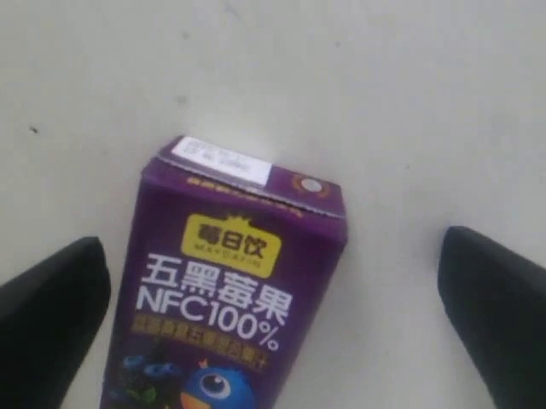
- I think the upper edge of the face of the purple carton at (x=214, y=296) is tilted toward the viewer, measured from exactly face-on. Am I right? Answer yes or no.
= yes
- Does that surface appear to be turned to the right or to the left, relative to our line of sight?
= left
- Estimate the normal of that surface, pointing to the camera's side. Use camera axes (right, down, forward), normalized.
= x=-0.11, y=0.38, z=-0.92
